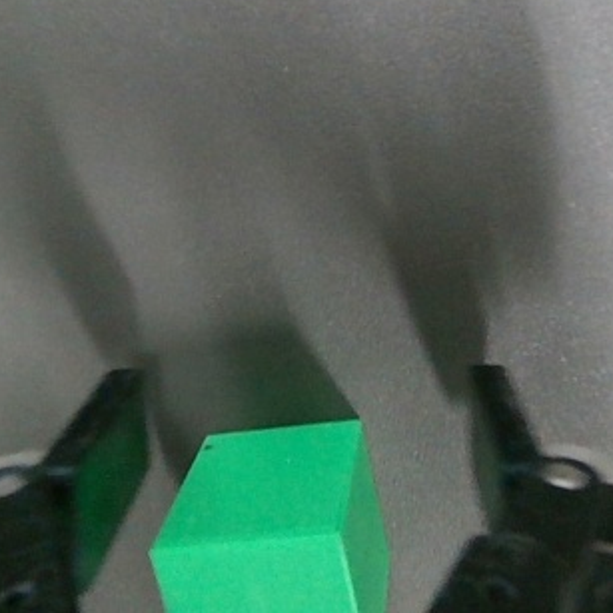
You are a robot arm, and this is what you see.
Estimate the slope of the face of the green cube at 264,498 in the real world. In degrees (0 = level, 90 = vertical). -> 90°
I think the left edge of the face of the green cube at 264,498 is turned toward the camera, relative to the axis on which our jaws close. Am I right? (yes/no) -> No
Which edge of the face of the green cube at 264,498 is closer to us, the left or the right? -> Right
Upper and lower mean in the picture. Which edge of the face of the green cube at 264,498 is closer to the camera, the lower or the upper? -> Lower
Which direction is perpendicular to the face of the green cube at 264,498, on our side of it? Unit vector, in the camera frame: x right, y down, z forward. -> x=-0.18, y=-0.91, z=-0.37
